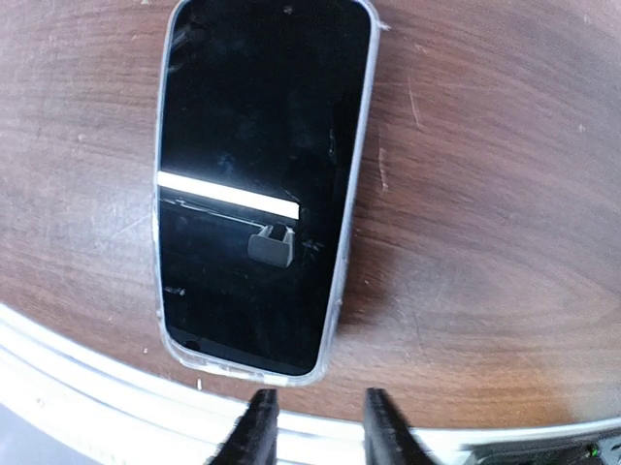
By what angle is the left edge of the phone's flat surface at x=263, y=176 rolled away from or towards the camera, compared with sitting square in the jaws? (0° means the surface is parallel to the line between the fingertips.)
4° away.
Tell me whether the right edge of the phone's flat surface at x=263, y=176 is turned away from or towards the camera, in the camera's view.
Towards.
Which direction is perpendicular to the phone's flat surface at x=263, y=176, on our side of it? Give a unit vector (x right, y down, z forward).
(-0.09, 0.28, -0.96)
